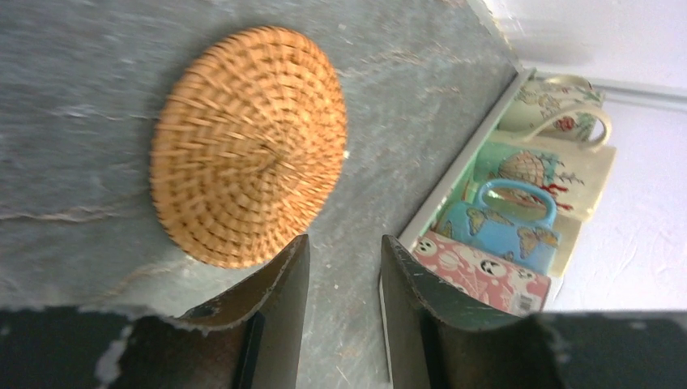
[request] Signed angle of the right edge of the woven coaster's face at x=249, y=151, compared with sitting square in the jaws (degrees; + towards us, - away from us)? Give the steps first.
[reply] Normal (right, down, forward): [0.79, 0.31, -0.52]
Line between the fingertips: [1.00, 0.00, -0.01]
Result: -53
